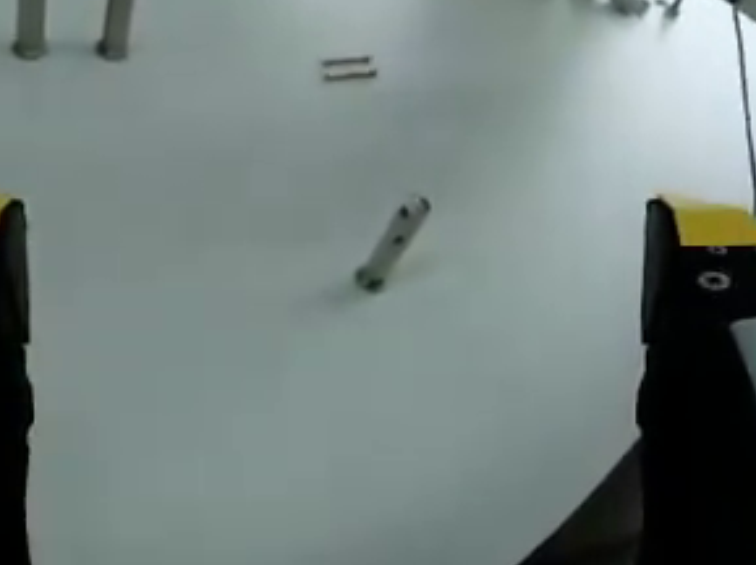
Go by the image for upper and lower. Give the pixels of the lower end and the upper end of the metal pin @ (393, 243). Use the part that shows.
(363, 288) and (421, 196)
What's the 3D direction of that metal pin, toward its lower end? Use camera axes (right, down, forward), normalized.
x=-0.36, y=0.57, z=0.73
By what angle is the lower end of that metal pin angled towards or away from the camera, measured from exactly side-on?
Away by 43°
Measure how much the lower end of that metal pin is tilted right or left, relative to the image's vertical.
Left by 32°
